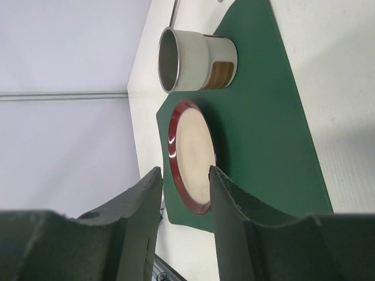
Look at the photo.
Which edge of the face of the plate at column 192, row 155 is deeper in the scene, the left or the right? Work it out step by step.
Normal (right, down, forward): [-0.91, 0.10, -0.41]
Result: Left.

